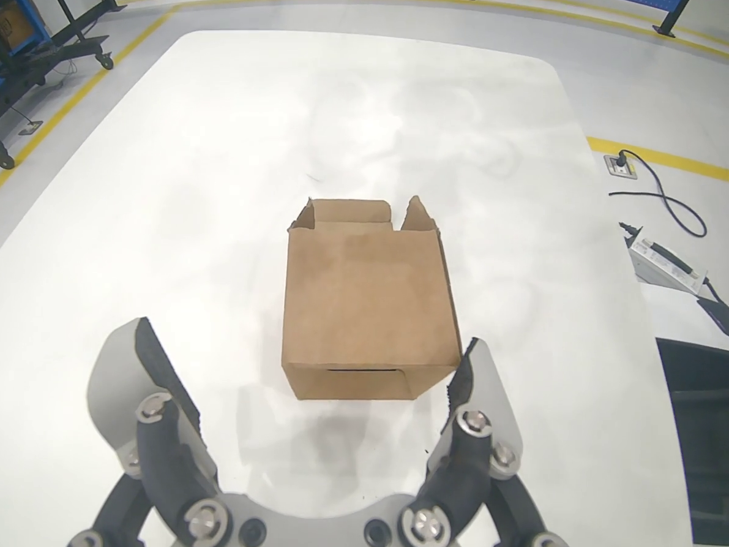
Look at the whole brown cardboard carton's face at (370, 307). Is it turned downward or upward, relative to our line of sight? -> Up
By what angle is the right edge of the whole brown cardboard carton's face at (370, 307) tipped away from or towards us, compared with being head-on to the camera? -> 7° away
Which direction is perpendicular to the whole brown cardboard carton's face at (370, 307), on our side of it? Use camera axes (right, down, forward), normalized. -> (0.09, -0.51, -0.86)
